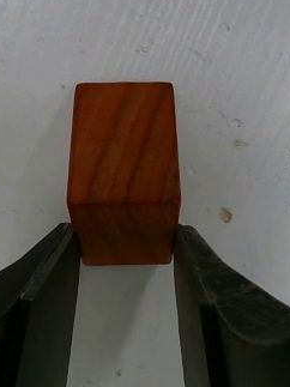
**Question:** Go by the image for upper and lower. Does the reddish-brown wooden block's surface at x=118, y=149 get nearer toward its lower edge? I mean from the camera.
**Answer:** yes

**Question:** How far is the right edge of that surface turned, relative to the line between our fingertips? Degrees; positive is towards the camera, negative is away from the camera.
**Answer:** -2

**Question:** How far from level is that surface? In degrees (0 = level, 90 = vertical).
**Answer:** 37°

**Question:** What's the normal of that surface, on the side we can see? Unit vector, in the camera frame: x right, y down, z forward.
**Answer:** (0.04, -0.35, -0.94)

